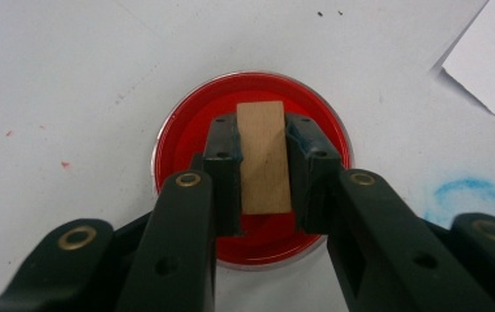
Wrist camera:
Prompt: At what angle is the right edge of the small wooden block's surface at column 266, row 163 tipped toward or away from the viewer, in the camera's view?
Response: away by 5°

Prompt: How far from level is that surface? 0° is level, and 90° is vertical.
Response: 8°

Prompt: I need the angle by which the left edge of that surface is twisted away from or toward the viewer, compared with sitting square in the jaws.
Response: toward by 1°

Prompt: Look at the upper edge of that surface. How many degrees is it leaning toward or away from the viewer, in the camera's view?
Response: away by 2°

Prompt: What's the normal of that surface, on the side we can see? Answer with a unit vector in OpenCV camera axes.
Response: [0.02, -0.05, -1.00]

